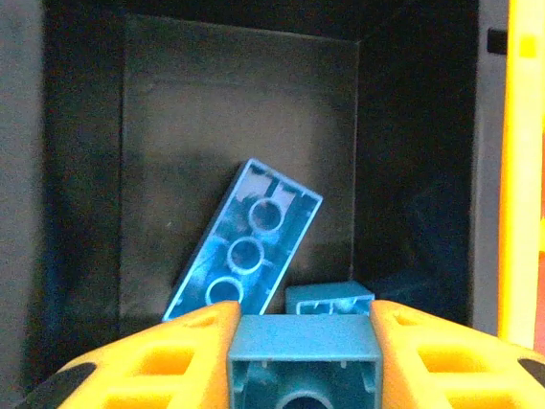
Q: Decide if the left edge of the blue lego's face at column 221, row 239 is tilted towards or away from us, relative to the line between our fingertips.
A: towards
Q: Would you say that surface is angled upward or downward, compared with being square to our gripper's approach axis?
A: up
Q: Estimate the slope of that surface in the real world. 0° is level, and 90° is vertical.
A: 4°
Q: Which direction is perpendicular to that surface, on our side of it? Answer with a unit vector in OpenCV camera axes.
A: x=0.19, y=0.01, z=-0.98
